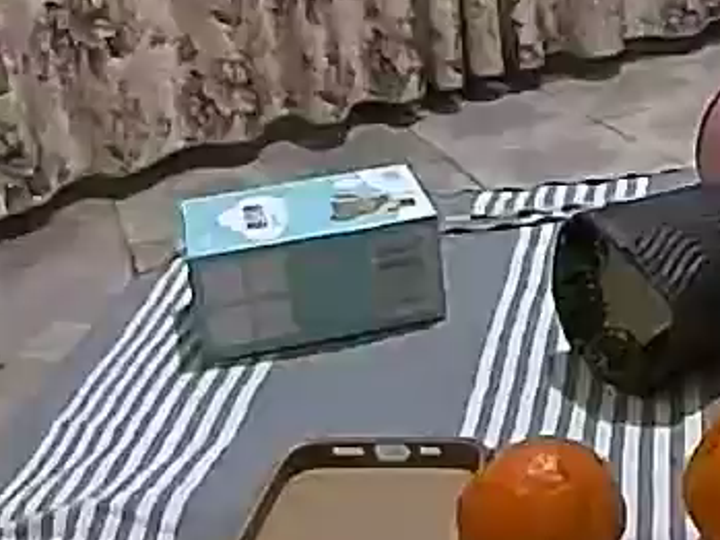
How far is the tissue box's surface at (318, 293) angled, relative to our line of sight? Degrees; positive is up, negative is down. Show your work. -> Normal (right, down, forward): [0.13, 0.28, -0.95]
Result: -17
